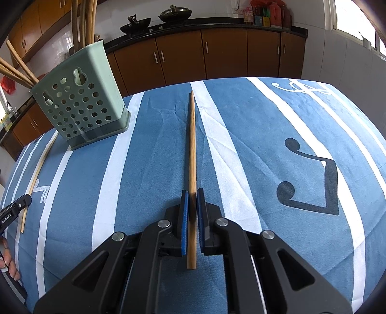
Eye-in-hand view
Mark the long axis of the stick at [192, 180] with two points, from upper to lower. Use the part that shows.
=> [192, 91] and [192, 269]
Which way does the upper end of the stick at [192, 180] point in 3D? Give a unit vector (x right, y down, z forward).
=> [0.00, -0.75, 0.66]
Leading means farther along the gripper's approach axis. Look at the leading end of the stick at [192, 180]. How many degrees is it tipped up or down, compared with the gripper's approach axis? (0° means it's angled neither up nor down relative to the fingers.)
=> 34 degrees up
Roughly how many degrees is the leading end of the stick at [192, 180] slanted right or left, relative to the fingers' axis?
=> 0 degrees
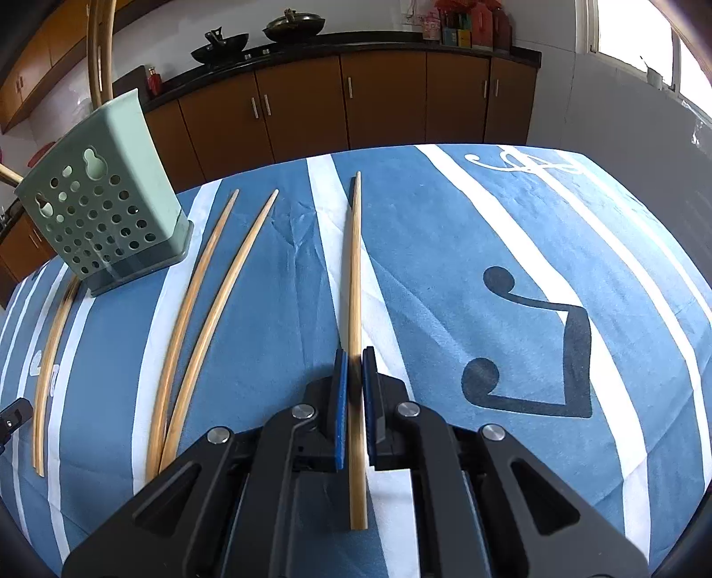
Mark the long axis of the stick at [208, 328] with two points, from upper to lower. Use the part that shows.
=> [277, 190] and [166, 473]
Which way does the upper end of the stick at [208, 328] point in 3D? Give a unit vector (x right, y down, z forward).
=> [0.10, -0.78, 0.62]
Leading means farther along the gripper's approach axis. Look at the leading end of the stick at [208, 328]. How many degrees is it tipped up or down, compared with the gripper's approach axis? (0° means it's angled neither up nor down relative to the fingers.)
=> 37 degrees up
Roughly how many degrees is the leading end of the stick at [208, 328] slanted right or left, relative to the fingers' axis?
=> 7 degrees right
